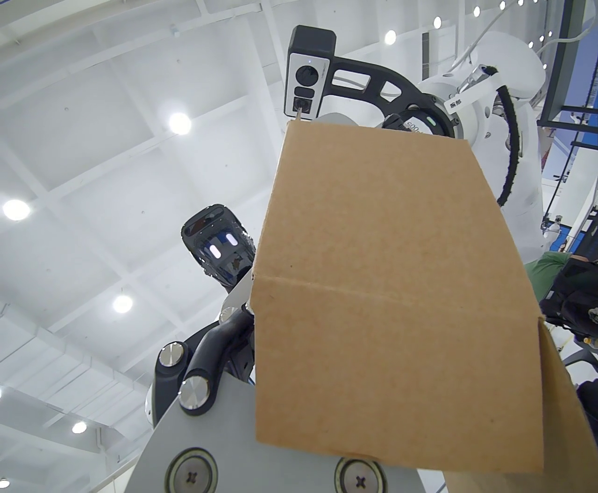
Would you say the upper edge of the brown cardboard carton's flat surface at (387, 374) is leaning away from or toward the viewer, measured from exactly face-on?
Toward

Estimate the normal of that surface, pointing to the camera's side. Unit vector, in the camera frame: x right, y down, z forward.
(0.01, 0.08, -1.00)

